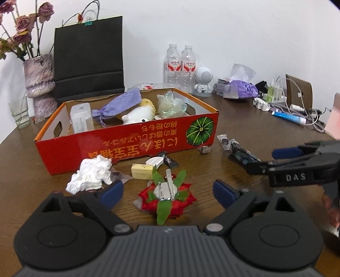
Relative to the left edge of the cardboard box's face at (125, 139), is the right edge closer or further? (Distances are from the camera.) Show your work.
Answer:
Normal (right, down, forward): [0.36, 0.50, -0.78]
Result: Further
